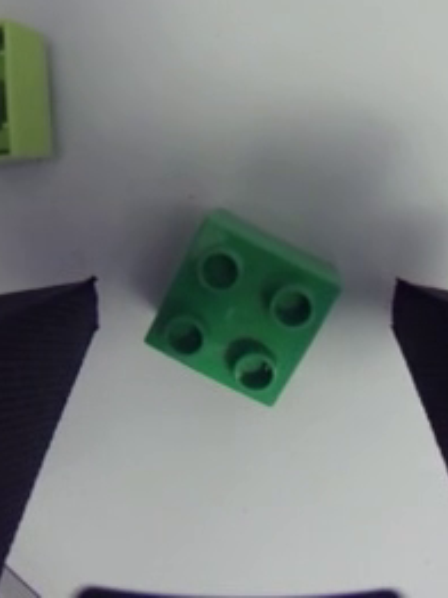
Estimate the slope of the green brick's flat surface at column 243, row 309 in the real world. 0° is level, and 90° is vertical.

5°

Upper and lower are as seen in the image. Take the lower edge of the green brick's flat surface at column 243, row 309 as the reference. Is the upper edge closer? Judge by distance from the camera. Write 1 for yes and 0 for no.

1

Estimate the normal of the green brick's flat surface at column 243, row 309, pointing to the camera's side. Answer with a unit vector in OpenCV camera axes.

x=-0.14, y=0.19, z=-0.97

